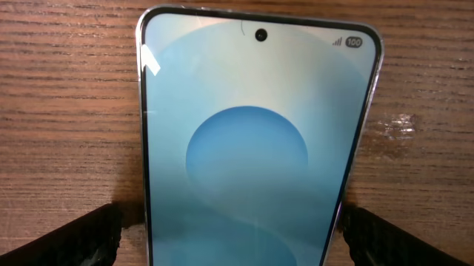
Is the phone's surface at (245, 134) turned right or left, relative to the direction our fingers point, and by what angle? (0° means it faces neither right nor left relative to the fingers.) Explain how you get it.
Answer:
Normal (right, down, forward): (0.01, 0.32, -0.95)
Fingers: (0.01, -0.44, 0.90)
Result: right by 1°
